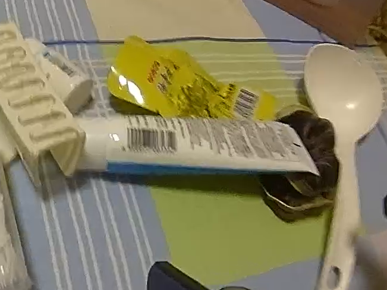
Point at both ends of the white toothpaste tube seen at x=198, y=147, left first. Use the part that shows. x=76, y=147 and x=317, y=148
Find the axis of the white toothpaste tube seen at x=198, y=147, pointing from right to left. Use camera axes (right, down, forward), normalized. [-0.94, 0.00, -0.35]
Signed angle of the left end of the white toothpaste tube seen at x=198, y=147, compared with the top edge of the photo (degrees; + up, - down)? 0
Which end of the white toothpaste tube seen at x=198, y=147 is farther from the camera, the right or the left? Right.
